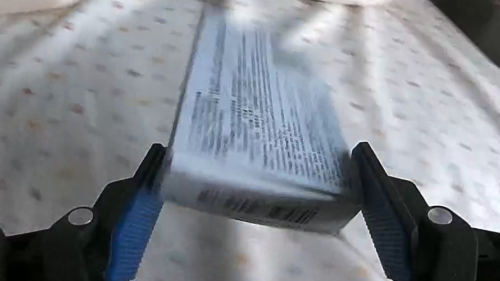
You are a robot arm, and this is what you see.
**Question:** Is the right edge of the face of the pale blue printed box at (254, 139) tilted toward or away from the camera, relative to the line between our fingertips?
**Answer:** away from the camera

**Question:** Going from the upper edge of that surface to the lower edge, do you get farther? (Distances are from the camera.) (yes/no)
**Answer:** no

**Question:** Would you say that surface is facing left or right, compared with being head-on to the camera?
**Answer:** right

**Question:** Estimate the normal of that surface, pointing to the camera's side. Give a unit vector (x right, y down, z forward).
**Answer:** [0.29, -0.62, -0.73]

